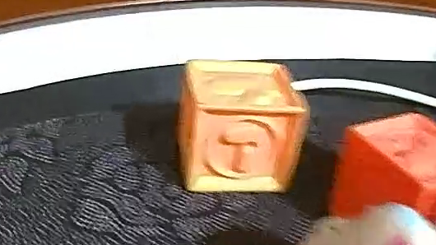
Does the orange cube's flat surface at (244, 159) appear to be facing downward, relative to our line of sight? Yes.
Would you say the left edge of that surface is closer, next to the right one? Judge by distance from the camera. Yes.
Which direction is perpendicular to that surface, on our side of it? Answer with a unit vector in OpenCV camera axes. [0.15, 0.48, -0.86]
